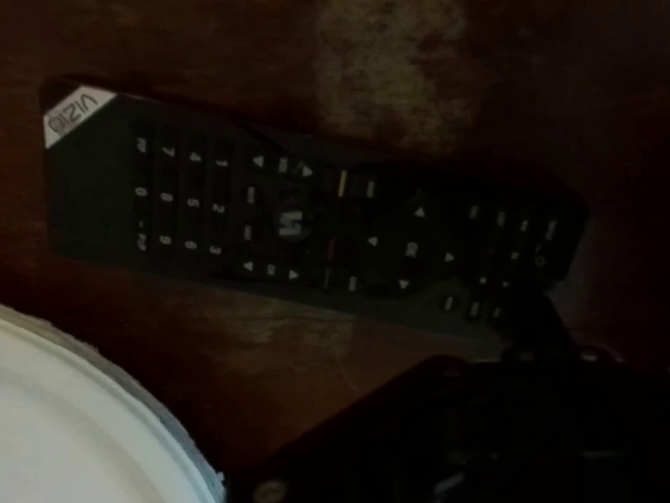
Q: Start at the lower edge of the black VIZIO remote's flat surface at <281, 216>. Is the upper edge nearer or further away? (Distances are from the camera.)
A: Nearer.
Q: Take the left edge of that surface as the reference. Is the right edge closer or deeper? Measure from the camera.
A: Closer.
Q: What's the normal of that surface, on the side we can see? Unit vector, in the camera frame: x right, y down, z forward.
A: (-0.15, 0.44, -0.89)
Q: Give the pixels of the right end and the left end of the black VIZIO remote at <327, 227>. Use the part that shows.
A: <571, 283> and <27, 158>
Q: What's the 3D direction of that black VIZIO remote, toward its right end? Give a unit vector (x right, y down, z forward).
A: (0.97, 0.22, -0.06)
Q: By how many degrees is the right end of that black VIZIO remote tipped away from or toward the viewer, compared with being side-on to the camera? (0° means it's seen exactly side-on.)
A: Toward by 6°.
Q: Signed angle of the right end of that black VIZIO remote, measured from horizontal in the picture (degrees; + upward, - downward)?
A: -13
